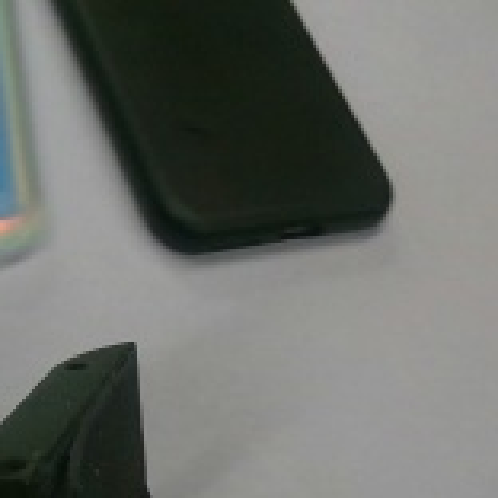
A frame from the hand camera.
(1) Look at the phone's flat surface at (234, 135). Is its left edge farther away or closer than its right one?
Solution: Closer.
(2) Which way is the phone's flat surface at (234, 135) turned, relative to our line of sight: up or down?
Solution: Up.
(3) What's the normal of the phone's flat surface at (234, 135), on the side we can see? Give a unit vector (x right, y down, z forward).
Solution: [0.36, -0.54, -0.76]
